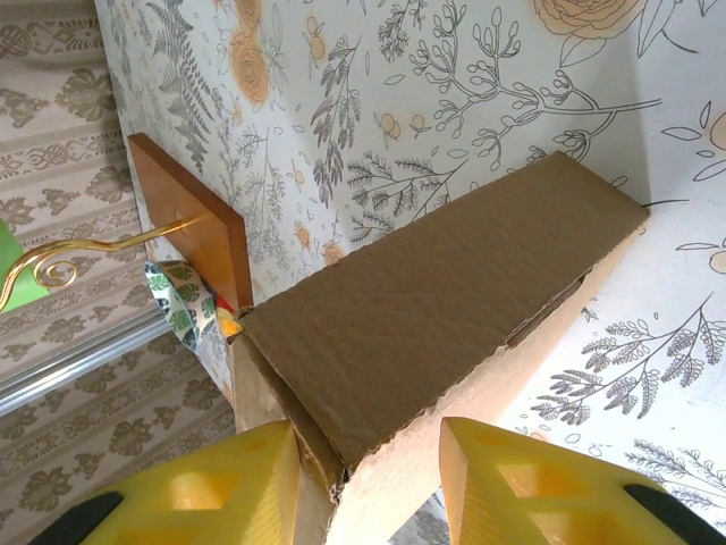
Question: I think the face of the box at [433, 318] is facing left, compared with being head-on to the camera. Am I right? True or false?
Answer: false

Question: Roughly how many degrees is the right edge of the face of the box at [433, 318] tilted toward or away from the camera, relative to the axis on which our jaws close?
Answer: away by 10°

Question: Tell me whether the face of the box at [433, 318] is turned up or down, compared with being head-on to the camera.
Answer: up

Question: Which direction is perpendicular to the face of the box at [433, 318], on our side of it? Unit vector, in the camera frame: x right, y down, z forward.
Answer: (0.16, -0.65, -0.74)

